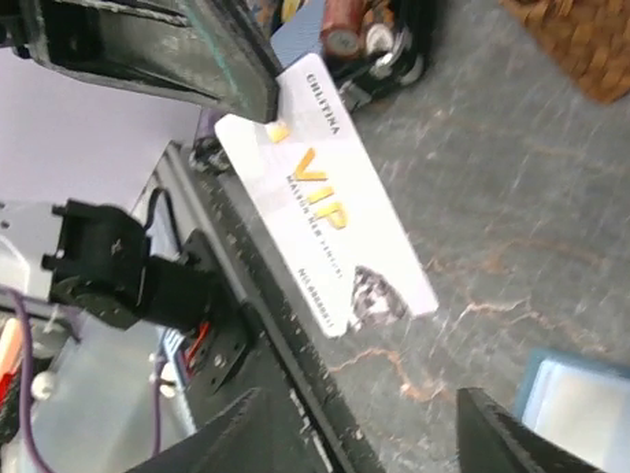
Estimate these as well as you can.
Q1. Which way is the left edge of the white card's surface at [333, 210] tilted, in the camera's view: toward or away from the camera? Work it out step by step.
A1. Normal (right, down, forward): [-0.50, 0.30, -0.81]
Result: Away from the camera.

